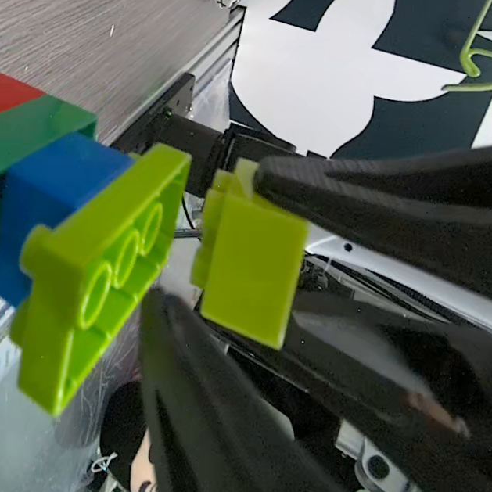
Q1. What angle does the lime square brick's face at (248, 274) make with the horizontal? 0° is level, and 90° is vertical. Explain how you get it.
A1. Normal (right, down, forward): (-0.05, 0.43, -0.90)
Up: (0.92, 0.38, -0.08)
Result: 79°

